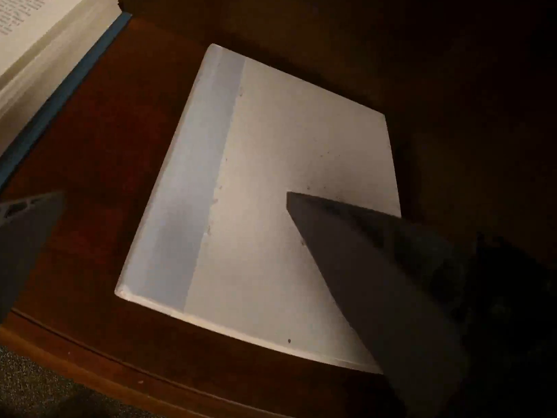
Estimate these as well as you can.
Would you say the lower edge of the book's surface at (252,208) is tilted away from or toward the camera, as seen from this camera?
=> toward
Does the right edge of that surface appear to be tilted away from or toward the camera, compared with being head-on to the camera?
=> away
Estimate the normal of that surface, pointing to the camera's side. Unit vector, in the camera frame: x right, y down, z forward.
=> (0.46, -0.40, -0.79)
